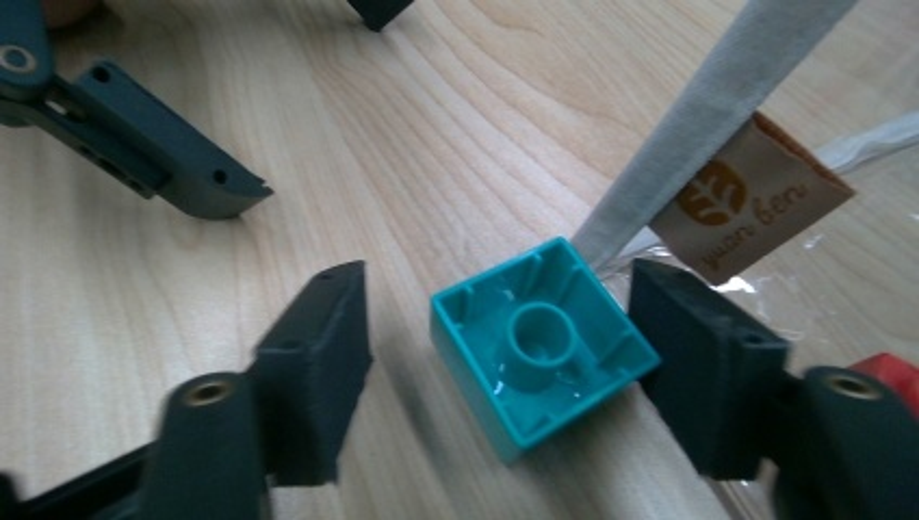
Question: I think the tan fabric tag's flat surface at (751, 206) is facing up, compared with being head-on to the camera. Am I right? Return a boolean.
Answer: false

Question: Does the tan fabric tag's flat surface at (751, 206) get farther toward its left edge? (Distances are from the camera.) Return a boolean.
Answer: true

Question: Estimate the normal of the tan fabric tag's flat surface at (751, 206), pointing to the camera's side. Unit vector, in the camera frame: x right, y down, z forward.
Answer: [-0.74, 0.52, -0.43]

